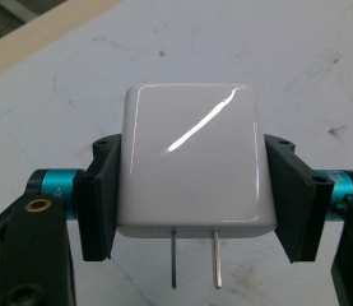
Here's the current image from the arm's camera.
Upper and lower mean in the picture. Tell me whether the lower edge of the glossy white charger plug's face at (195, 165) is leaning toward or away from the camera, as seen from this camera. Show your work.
Normal (right, down, forward): (0.02, -0.39, -0.92)
Result: toward the camera
